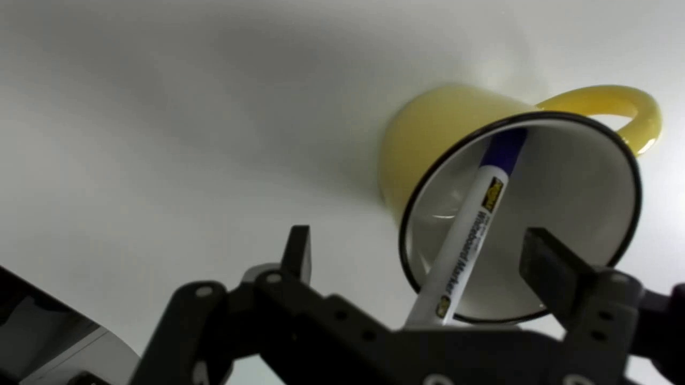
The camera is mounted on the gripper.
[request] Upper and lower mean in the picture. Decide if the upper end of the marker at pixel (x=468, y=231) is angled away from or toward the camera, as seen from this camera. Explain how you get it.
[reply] Ends: upper (x=515, y=125); lower (x=423, y=335)
Axis, lower to upper (right, down, forward): x=0.49, y=-0.72, z=0.49
Result: away from the camera
